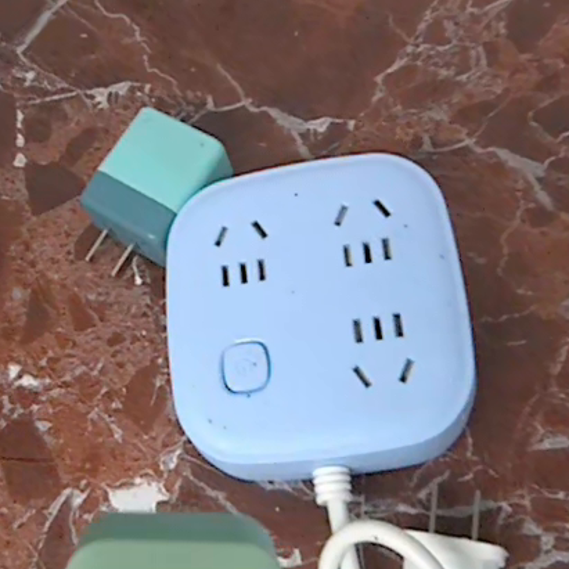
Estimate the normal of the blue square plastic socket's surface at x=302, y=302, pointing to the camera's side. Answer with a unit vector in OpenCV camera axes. (-0.17, -0.36, -0.92)
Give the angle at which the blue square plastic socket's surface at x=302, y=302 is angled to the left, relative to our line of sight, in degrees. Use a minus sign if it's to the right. 9
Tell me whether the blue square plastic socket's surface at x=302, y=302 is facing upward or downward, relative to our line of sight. upward
